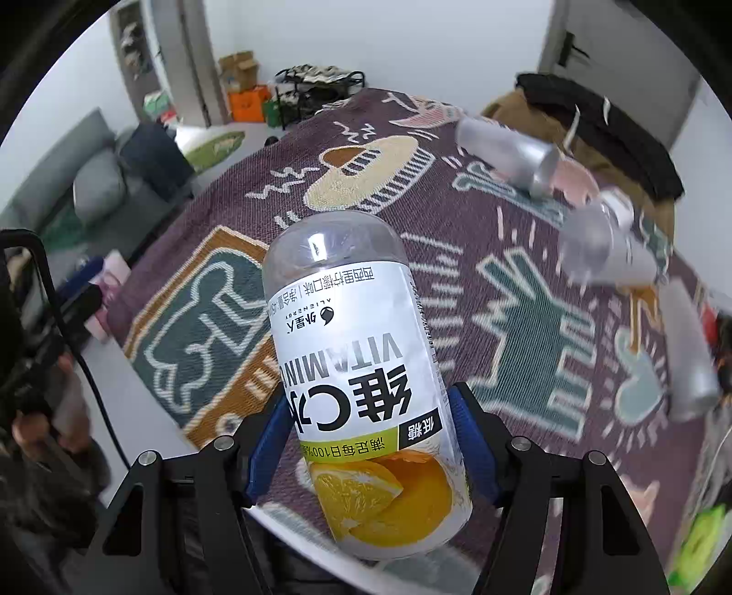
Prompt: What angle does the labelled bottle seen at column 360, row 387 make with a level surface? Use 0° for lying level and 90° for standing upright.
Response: 14°

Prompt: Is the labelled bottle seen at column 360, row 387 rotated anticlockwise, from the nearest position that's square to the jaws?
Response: yes

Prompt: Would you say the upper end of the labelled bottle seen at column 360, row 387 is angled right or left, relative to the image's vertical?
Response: left

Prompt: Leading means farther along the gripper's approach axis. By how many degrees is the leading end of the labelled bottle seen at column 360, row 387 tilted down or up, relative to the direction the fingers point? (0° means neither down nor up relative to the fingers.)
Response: 62° up

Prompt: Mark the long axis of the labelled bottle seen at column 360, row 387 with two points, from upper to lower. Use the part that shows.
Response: column 319, row 214 and column 409, row 555

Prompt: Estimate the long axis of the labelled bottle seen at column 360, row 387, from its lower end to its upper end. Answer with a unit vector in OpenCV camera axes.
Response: x=-0.25, y=-0.93, z=0.27

